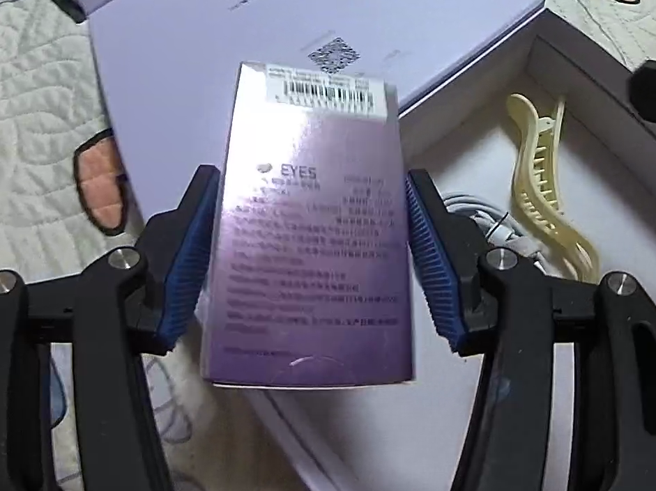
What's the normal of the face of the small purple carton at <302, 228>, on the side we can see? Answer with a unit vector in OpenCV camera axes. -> (0.19, -0.31, -0.93)
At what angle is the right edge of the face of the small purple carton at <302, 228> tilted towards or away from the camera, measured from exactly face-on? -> Away by 9°.
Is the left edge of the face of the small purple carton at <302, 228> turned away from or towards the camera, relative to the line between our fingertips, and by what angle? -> Towards by 8°.
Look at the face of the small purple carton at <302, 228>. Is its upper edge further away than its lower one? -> Yes.
